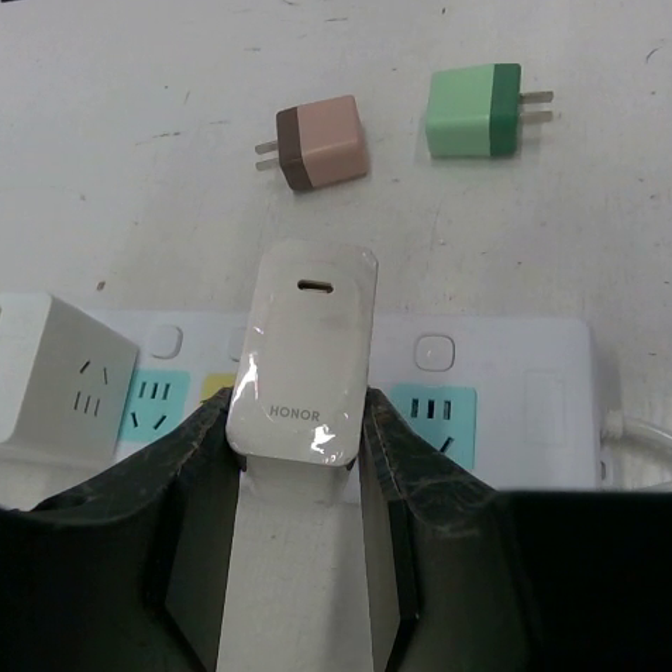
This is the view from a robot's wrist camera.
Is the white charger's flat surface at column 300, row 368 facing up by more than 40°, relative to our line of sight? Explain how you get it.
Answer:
Normal (right, down, forward): [0.01, -0.41, -0.91]
Result: No.
